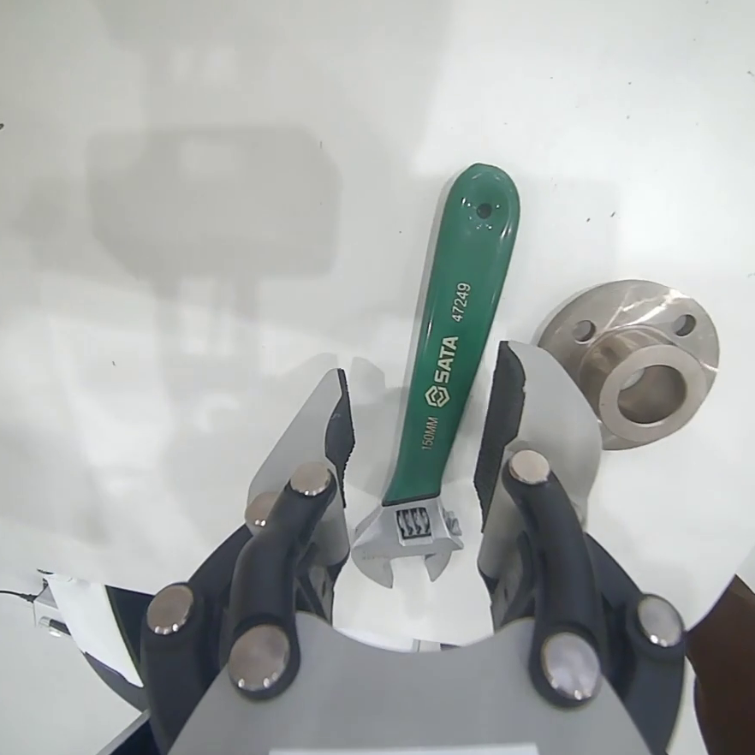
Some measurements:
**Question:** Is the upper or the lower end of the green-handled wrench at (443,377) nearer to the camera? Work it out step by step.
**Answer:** Ends: upper (490,165); lower (394,588)
Axis, lower to upper (right, down, forward): [0.15, -0.91, -0.38]
Result: Upper.

